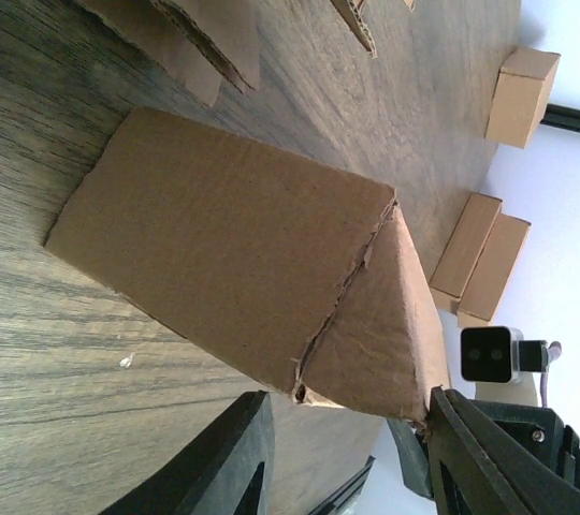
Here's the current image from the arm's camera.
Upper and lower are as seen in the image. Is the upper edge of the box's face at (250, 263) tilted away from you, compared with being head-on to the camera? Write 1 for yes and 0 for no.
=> 1
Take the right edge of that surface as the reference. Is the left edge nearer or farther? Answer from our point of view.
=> farther
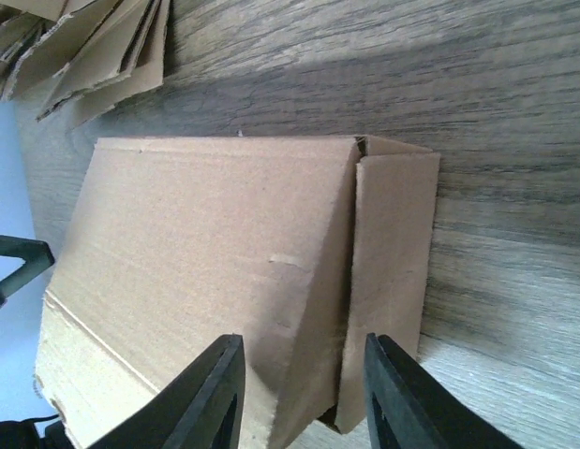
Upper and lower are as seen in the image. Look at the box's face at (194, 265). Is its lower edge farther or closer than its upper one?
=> closer
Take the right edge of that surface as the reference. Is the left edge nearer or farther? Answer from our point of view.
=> farther
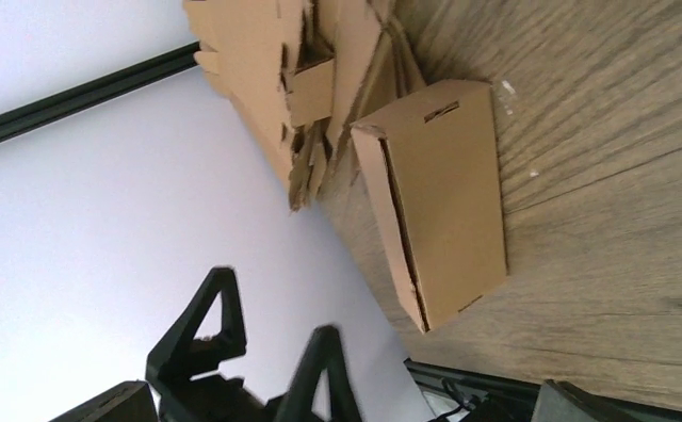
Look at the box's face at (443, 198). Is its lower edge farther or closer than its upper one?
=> farther
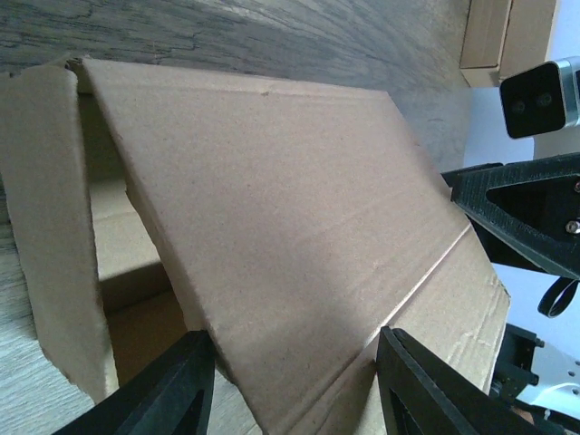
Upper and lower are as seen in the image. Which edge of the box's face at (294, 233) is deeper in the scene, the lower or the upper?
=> upper
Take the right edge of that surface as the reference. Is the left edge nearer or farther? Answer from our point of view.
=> nearer
